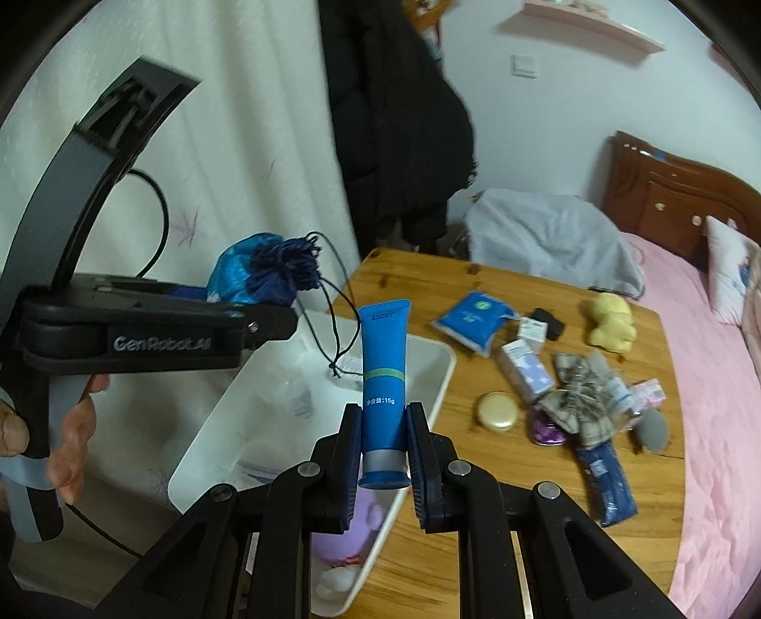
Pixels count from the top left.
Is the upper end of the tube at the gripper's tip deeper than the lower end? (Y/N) Y
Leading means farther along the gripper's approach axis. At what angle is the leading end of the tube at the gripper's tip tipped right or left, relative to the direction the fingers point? left by 2°
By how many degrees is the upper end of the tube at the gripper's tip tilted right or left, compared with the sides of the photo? left by 1°
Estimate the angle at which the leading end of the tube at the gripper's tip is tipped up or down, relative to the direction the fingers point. up by 35°
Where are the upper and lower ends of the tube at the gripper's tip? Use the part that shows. column 381, row 300 and column 386, row 489
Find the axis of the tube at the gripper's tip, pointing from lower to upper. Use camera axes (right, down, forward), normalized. x=-0.01, y=-0.70, z=0.71
